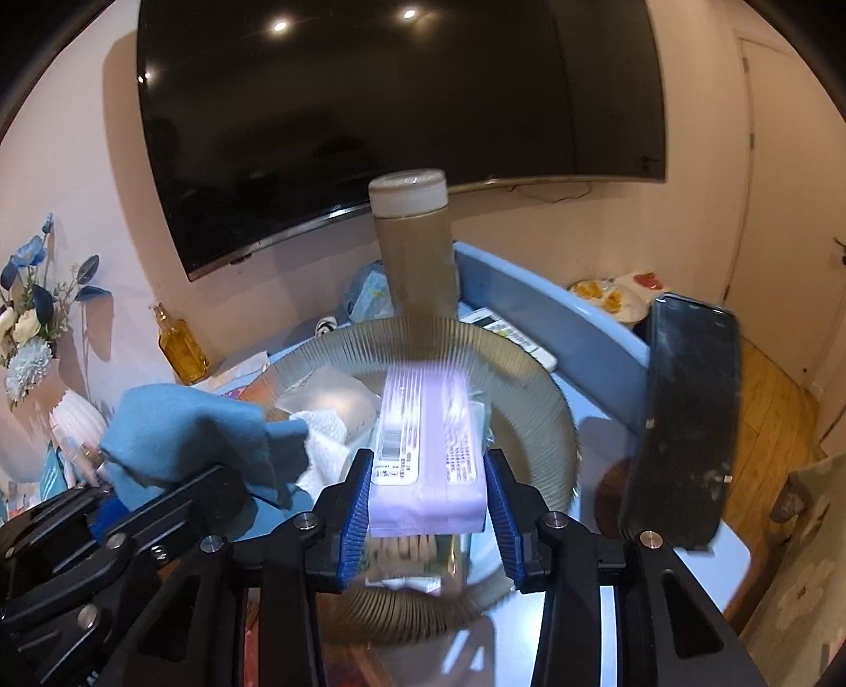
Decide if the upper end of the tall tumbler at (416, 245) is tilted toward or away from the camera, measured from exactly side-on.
Toward the camera.
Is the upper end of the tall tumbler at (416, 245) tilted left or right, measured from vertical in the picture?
Left.
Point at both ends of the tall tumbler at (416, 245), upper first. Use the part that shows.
(402, 171) and (429, 321)
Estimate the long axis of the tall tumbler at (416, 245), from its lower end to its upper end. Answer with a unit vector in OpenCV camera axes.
x=-0.15, y=-0.77, z=-0.62
